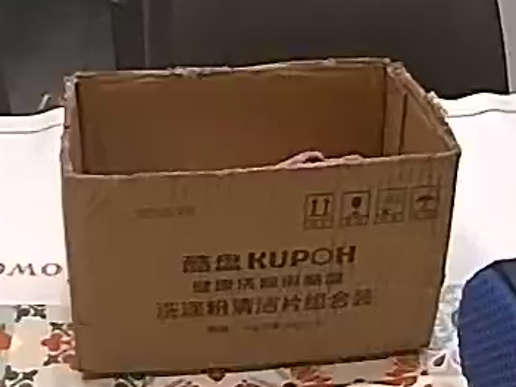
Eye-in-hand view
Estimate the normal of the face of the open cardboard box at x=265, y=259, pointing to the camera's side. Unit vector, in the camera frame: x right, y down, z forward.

(0.13, 0.53, -0.84)

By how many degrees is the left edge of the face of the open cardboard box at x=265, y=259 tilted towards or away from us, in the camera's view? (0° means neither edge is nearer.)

9 degrees towards us.

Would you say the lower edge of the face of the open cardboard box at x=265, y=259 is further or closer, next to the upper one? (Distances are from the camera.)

Further.

